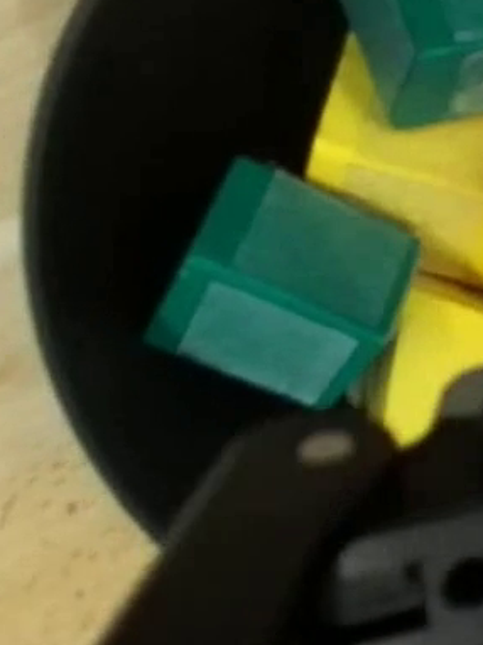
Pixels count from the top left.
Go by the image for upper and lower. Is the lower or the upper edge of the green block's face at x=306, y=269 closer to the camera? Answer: lower
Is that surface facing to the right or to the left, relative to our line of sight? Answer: right
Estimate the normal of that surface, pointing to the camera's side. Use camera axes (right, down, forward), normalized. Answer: (0.21, -0.41, -0.89)
